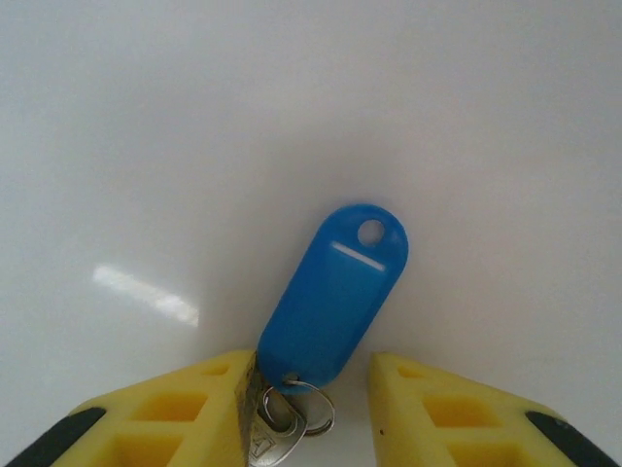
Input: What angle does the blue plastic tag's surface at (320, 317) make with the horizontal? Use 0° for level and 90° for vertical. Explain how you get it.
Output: Normal (right, down, forward): x=-0.05, y=0.19, z=-0.98
Up: x=-0.05, y=0.15, z=-0.99
Result: 3°
